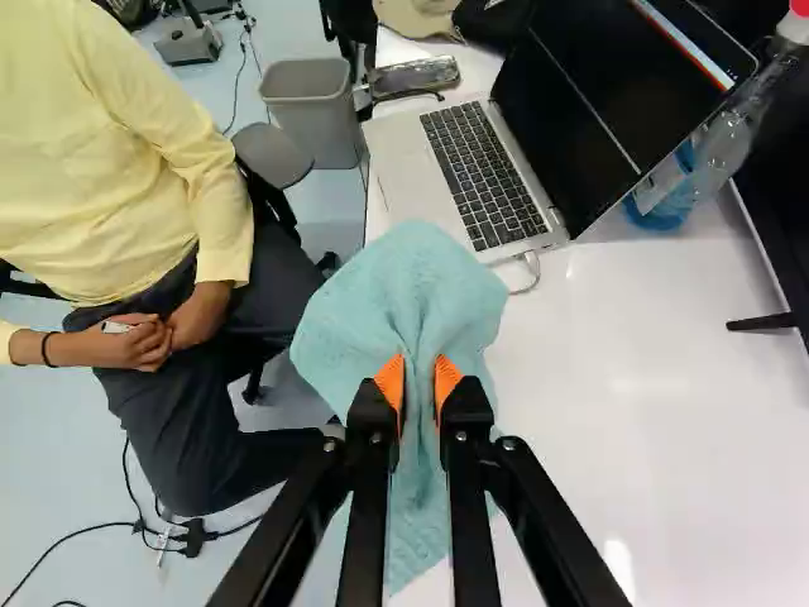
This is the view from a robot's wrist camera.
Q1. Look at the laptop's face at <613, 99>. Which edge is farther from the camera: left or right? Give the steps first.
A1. Normal (right, down, forward): (-0.93, 0.12, -0.34)
Result: Left

